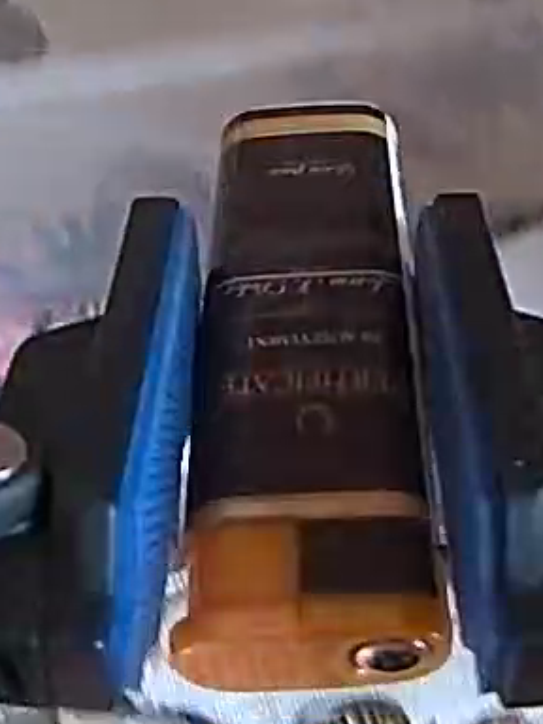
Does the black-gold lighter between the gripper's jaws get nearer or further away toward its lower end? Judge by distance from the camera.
Nearer
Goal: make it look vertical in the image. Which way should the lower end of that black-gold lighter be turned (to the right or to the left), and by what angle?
Turn it 1° right
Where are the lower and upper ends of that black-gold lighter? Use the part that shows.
[304, 692] and [310, 106]
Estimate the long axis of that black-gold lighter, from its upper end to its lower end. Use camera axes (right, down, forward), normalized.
[-0.03, 0.81, -0.58]
